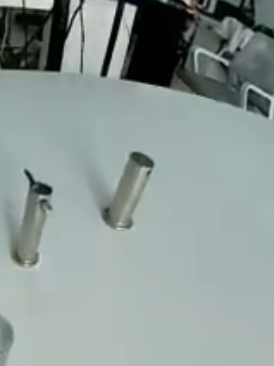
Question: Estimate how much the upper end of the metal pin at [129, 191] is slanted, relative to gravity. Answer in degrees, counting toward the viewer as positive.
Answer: -1

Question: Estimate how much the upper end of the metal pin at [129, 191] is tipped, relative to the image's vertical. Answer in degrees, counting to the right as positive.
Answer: 23

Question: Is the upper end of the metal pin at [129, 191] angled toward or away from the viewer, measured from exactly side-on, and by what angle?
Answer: Toward by 33 degrees.

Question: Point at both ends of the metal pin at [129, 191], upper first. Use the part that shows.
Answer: [144, 154] and [114, 227]

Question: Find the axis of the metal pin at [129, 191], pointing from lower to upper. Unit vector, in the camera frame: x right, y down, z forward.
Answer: [0.36, -0.78, -0.51]

